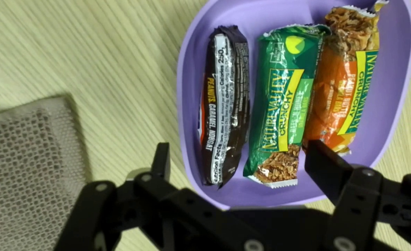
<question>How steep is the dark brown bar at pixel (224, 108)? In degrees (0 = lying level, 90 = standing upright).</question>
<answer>3°</answer>
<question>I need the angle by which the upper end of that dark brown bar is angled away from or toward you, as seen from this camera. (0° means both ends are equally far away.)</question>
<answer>Toward me by 22°</answer>
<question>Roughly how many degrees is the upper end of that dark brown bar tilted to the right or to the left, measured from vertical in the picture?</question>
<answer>To the right by 3°</answer>
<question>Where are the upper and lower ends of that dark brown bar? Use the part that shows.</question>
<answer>(229, 25) and (219, 188)</answer>
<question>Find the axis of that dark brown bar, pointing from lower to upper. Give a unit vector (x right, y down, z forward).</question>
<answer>x=0.03, y=-0.91, z=-0.40</answer>
